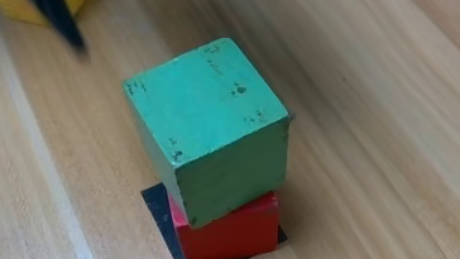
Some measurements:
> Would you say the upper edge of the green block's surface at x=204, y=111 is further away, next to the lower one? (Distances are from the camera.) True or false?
true
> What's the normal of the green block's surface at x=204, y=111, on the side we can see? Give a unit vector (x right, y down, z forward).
[-0.03, -0.68, -0.73]
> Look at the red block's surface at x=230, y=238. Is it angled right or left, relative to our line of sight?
right
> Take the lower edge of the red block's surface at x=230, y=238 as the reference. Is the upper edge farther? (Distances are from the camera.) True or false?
false
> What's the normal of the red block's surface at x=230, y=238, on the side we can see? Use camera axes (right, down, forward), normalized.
[0.25, 0.72, -0.65]
